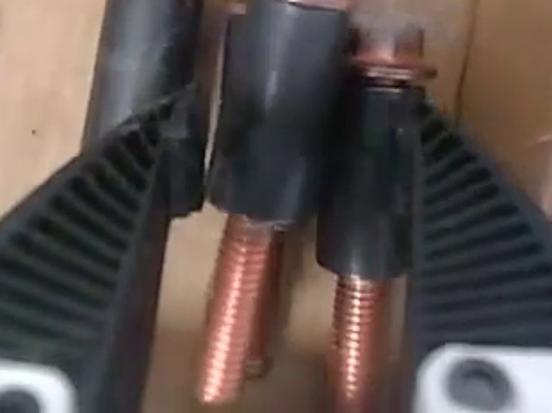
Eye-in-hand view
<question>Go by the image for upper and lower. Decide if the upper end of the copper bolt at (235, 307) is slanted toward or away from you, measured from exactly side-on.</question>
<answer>Toward me</answer>
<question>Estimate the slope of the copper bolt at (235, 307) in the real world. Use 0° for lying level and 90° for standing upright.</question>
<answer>1 degree</answer>
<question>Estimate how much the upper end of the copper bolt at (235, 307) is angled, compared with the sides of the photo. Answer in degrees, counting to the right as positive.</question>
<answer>11</answer>
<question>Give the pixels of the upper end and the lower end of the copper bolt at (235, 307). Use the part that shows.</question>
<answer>(253, 218) and (216, 405)</answer>
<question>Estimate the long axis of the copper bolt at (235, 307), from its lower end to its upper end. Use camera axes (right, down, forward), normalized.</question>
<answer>[0.19, -0.97, -0.15]</answer>
